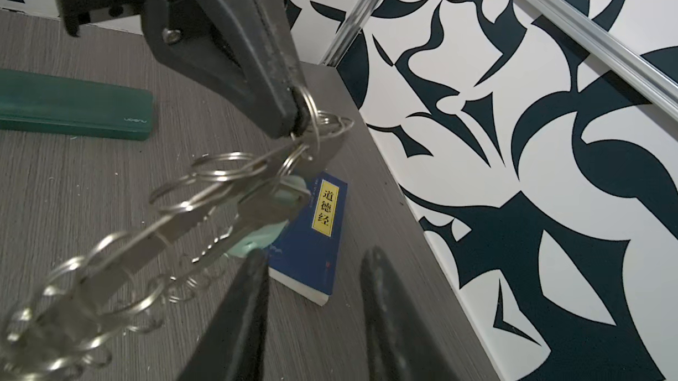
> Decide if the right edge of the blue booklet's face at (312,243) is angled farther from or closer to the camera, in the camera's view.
farther from the camera
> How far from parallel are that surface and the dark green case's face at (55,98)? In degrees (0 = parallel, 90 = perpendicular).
9 degrees
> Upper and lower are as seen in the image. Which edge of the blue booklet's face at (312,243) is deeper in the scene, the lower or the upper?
the upper edge
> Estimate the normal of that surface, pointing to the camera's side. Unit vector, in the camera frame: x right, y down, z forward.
(0.44, -0.60, -0.67)
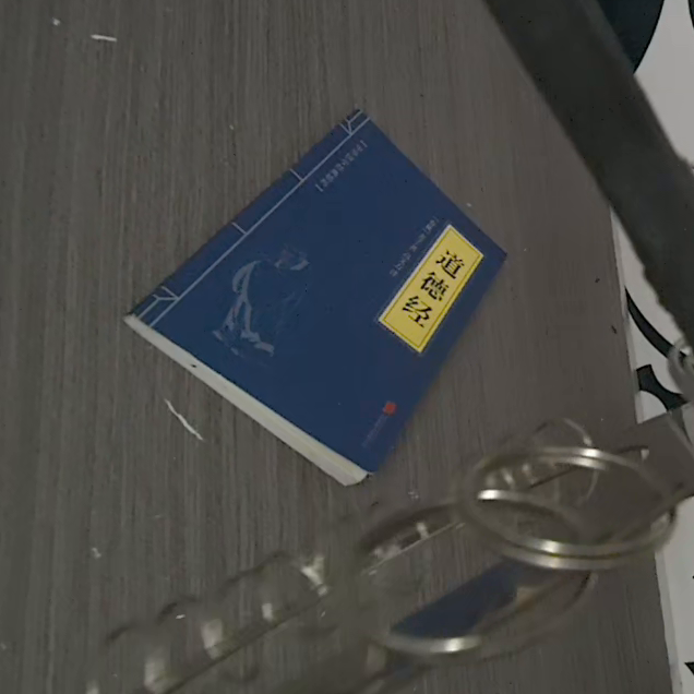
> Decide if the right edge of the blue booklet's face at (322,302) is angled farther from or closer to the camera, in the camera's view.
farther from the camera
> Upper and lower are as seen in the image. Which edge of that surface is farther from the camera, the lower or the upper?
the upper edge
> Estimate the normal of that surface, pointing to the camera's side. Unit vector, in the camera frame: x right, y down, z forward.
(0.45, -0.33, -0.83)
